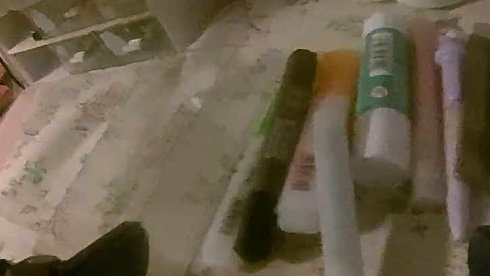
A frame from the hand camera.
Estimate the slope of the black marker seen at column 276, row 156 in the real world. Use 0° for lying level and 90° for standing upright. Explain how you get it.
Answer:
Ends: upper column 307, row 50; lower column 246, row 261
Axis, lower to upper (right, down, forward): (0.28, -0.81, 0.51)
Up: (-0.44, -0.62, -0.65)
Result: 3°.
